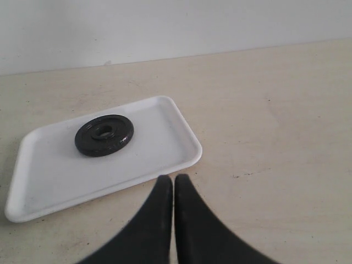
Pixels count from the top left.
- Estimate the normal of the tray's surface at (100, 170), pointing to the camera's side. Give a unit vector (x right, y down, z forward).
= x=-0.12, y=-0.77, z=-0.63
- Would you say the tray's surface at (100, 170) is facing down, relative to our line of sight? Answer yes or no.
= No
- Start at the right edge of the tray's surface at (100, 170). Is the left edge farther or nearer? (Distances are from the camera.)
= Farther
